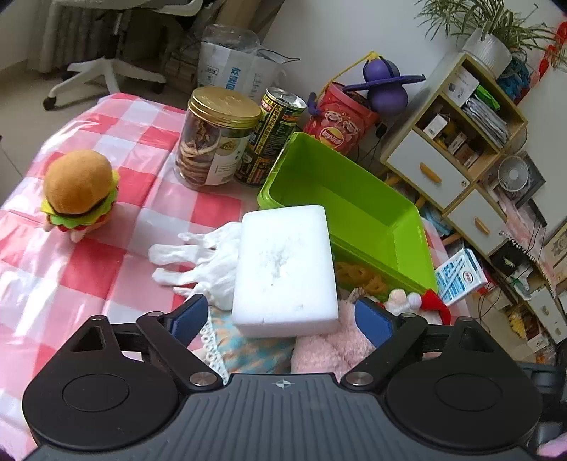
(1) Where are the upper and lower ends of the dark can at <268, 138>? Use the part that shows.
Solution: <290, 92> and <247, 184>
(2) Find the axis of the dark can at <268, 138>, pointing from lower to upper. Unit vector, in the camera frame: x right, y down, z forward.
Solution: (0.41, -0.64, -0.65)
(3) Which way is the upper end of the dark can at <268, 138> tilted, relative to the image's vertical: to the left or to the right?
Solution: right
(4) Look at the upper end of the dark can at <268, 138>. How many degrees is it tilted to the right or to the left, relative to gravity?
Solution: 2° left
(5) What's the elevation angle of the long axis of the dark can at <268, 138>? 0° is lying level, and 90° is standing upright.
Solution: 88°
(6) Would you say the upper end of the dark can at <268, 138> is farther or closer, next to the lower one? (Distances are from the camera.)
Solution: closer
